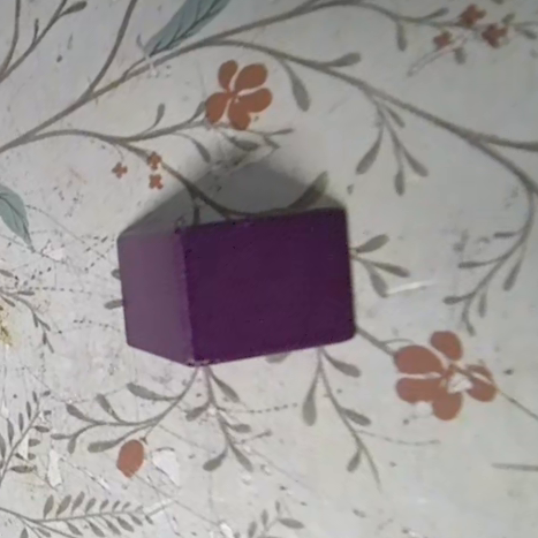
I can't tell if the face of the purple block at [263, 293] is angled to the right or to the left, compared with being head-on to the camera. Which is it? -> to the right
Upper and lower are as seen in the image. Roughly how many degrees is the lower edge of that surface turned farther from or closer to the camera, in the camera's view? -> farther from the camera by 7 degrees
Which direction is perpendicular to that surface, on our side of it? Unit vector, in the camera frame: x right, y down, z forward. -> x=0.51, y=0.09, z=-0.86
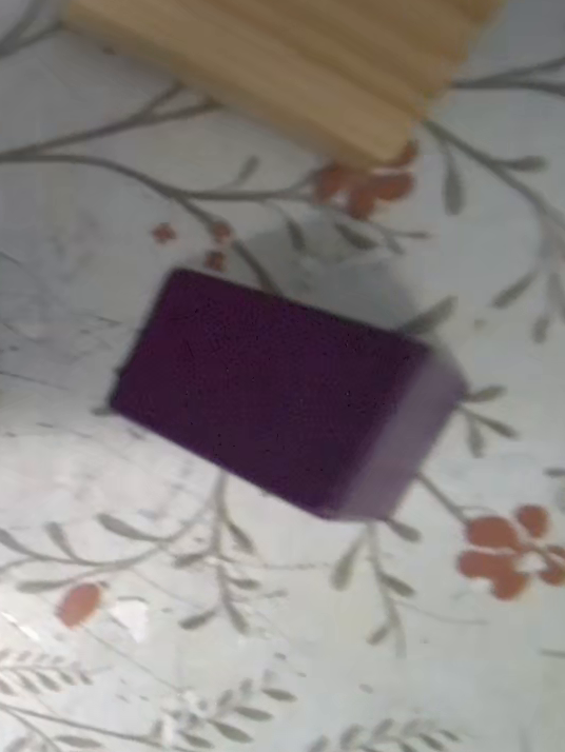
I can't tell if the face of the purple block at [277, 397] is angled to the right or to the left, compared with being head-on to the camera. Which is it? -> to the left
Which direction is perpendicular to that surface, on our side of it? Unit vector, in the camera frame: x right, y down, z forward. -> x=-0.31, y=-0.09, z=-0.95
